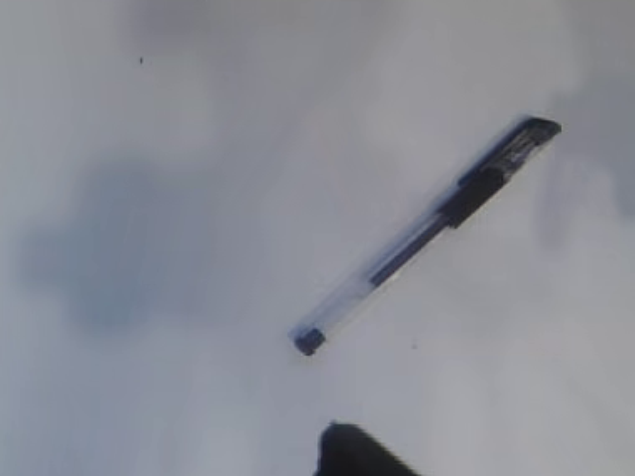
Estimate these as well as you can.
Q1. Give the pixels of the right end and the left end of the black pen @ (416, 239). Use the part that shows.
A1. (553, 119) and (295, 345)

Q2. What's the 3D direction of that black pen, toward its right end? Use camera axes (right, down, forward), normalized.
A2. (0.69, -0.61, 0.38)

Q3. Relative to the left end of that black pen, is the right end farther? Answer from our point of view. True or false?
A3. True.

